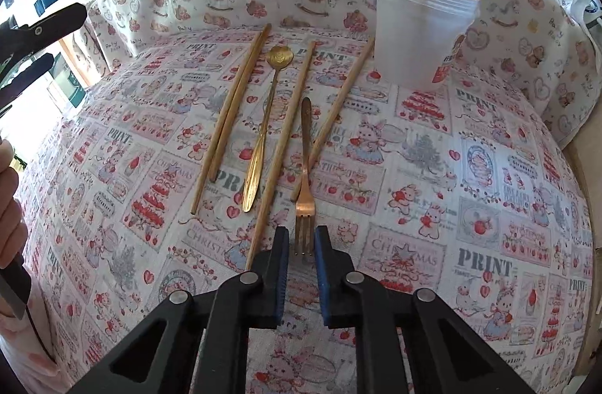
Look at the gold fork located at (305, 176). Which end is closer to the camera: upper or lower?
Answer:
lower
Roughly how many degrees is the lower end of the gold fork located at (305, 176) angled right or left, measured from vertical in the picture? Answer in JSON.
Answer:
{"direction": "left", "degrees": 1}
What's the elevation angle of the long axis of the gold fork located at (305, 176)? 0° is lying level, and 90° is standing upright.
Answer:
2°
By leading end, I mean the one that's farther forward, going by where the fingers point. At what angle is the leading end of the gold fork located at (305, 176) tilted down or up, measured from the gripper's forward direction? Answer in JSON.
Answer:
{"direction": "up", "degrees": 44}
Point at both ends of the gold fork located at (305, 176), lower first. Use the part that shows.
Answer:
(304, 254) and (306, 97)
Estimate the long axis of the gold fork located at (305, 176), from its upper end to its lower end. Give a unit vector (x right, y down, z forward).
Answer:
x=-0.02, y=0.90, z=-0.44
